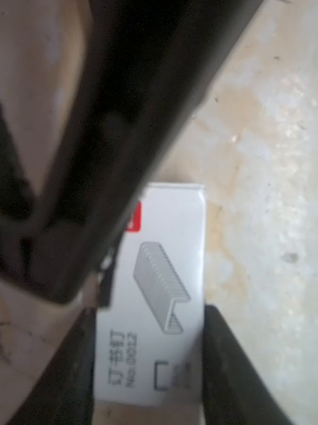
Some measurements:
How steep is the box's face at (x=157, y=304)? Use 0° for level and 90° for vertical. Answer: 2 degrees.
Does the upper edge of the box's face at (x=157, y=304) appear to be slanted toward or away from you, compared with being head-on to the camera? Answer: Toward.
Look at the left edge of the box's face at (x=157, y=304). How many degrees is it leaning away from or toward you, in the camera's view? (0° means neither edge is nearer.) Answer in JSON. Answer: {"direction": "away", "degrees": 1}
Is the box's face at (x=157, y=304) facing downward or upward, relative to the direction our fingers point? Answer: Up.
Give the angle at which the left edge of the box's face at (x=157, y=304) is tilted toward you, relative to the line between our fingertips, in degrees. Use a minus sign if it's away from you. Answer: -3
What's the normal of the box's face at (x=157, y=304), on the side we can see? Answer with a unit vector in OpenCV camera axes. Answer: [-0.01, 0.10, -1.00]
